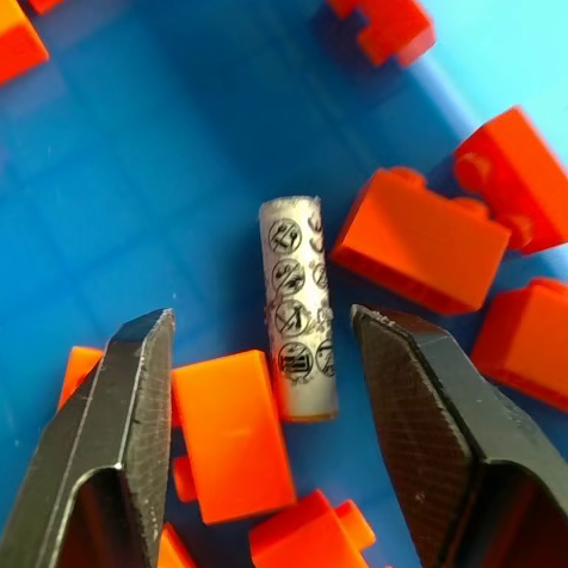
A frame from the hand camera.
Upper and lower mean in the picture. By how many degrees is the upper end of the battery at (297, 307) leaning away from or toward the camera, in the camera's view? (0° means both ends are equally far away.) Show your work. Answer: Ends: upper (284, 197); lower (310, 420)
Axis, lower to upper (right, down, forward): x=-0.11, y=-0.98, z=0.13
Result: 5 deg away from the camera
